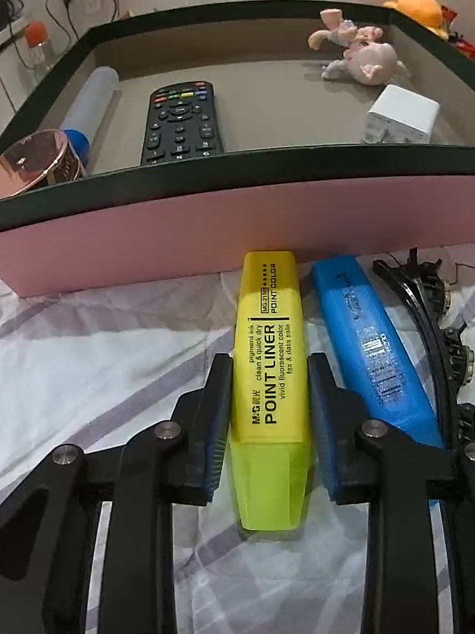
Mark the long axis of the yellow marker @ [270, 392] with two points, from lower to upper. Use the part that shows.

[272, 532] and [268, 251]

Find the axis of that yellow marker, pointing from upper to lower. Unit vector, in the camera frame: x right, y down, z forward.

[-0.03, 0.91, -0.42]

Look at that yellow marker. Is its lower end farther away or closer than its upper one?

Closer

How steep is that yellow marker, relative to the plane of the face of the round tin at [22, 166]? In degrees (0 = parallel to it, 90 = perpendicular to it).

2°

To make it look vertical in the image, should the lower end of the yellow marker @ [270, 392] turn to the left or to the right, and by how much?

Turn it left by 1°

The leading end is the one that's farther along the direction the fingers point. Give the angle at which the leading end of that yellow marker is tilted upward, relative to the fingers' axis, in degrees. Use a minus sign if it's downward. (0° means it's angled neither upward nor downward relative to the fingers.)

43

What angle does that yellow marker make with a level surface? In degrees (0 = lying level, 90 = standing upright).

0°

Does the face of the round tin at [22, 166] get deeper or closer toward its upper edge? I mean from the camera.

Deeper

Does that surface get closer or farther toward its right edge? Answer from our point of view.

Closer

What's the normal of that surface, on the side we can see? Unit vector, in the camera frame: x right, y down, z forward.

[-0.07, -0.39, -0.92]

